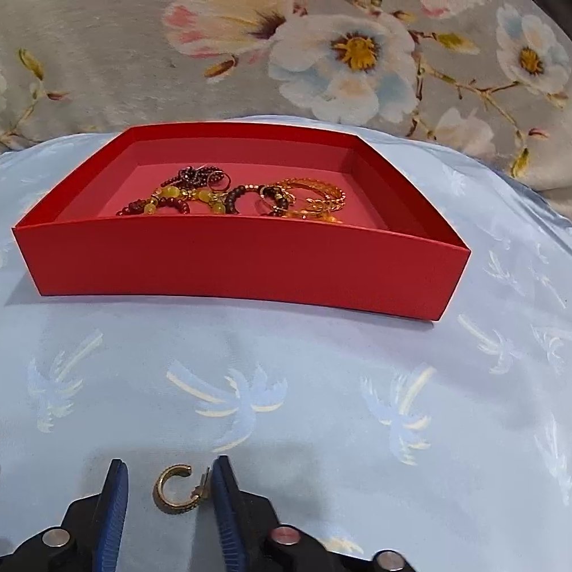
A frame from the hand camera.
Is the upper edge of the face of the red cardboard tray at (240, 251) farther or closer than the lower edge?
closer
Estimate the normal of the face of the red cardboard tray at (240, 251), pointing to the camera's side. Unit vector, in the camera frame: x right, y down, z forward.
[0.05, 0.63, -0.78]
